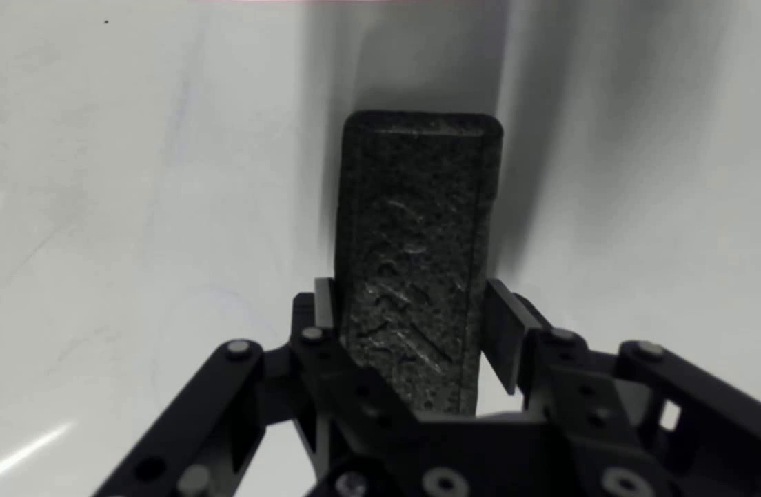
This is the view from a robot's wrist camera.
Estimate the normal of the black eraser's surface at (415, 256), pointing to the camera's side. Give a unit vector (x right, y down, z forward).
[0.06, 0.11, -0.99]
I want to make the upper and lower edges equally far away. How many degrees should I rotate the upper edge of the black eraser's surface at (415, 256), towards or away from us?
turn it 7 deg away from us
